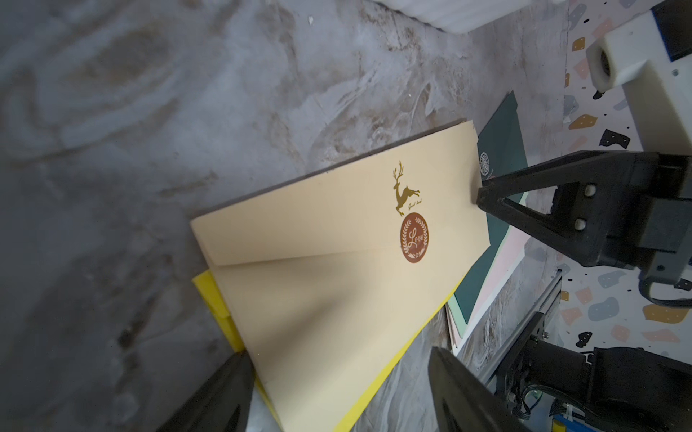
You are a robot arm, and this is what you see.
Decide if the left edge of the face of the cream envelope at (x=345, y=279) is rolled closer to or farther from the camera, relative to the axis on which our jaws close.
Closer to the camera
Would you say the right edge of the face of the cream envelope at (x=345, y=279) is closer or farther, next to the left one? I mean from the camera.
Farther
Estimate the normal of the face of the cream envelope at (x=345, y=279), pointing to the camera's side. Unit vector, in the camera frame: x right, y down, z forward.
(0.63, 0.03, -0.78)
